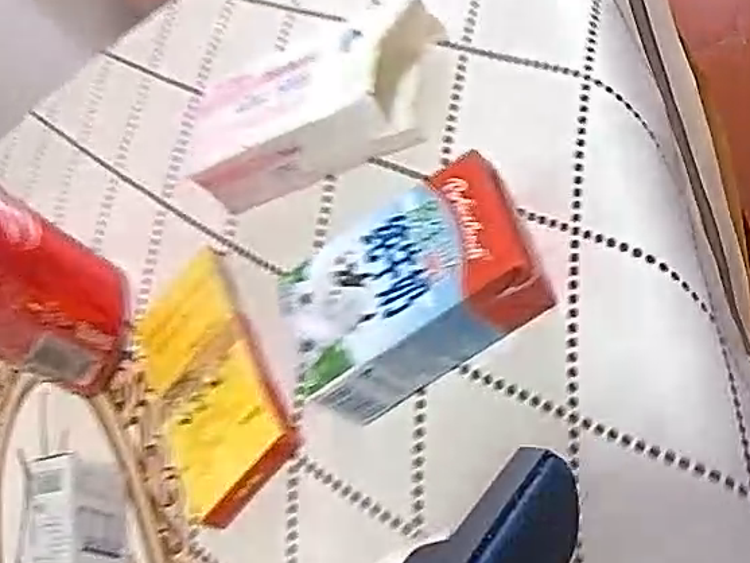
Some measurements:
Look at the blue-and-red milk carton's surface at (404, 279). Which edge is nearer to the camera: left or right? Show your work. Normal (right, down, forward): x=-0.53, y=-0.36, z=-0.76
Result: right
